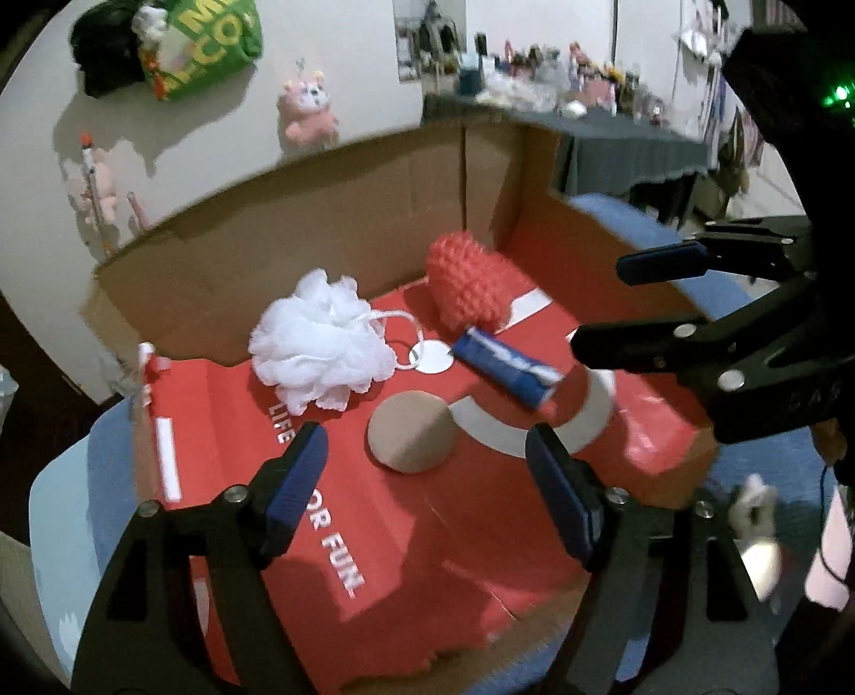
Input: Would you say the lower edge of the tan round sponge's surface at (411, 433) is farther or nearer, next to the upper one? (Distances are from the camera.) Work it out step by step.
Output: Normal (right, down, forward): [0.03, -0.58, -0.82]
Result: nearer
